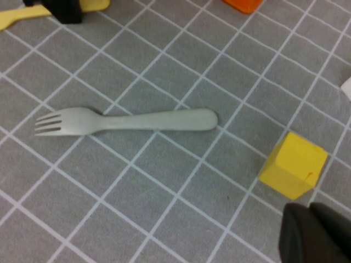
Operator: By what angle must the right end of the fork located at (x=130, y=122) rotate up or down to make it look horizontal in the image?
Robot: turn it down by 1°
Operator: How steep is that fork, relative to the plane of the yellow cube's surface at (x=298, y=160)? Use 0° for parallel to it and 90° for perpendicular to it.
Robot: 1°
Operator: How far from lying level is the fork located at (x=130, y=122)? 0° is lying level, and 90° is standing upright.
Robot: 3°
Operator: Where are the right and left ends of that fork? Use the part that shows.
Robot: (x=217, y=120) and (x=34, y=124)
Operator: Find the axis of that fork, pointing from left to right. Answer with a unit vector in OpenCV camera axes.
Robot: (0.97, -0.03, 0.22)
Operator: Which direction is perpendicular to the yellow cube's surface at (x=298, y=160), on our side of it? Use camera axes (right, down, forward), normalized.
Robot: (0.16, -0.44, -0.88)
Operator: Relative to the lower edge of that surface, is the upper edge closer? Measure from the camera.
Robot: no
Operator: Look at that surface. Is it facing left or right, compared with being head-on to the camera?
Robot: right
